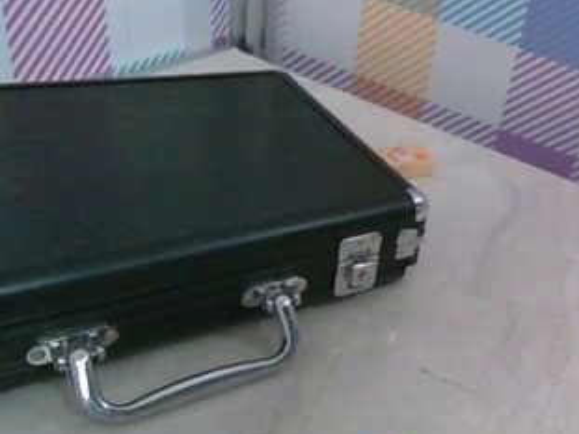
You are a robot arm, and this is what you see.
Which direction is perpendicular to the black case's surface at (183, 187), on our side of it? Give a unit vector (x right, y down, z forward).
(0.07, -0.83, -0.55)

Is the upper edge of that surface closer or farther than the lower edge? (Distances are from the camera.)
Farther.

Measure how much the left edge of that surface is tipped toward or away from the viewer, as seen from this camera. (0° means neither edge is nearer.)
Toward the viewer by 2 degrees.

